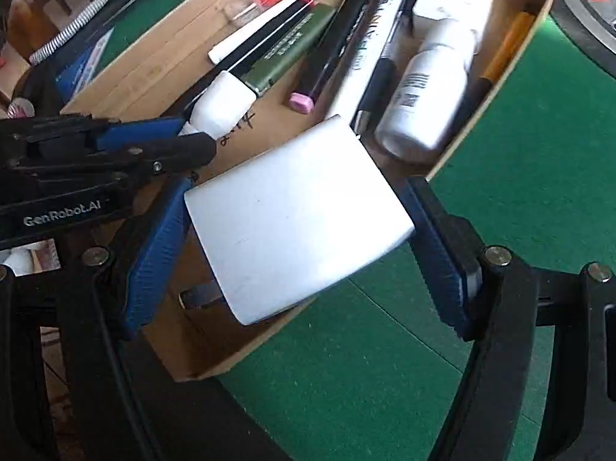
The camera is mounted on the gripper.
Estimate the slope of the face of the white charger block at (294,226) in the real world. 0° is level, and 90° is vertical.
8°.
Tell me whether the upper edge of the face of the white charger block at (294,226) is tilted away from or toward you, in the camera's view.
Away from me.
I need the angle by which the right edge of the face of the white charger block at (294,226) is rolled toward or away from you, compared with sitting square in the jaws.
8° toward me.
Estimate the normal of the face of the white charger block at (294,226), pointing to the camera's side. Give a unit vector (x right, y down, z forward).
x=-0.11, y=-0.19, z=-0.98
